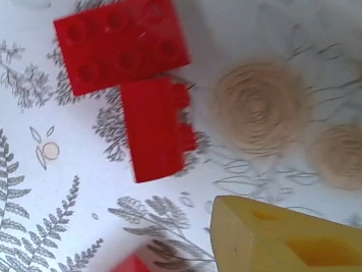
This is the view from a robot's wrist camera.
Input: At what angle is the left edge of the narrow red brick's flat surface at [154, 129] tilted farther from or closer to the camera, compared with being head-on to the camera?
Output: closer by 3°
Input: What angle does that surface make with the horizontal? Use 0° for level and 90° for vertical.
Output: 3°
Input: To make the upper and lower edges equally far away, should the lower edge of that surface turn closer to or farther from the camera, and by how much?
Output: turn it closer to the camera by 4°
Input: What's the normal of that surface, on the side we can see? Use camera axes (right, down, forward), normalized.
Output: (0.11, 0.09, -0.99)
